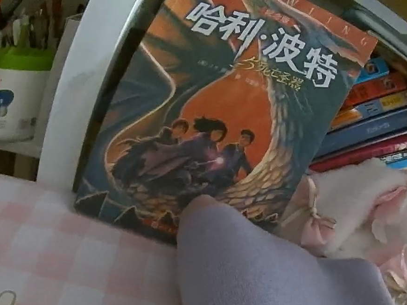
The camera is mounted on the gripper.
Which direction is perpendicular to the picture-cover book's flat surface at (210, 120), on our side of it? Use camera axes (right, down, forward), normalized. [-0.11, -0.01, -0.99]
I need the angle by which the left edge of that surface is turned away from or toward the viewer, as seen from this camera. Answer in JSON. {"direction": "away", "degrees": 5}
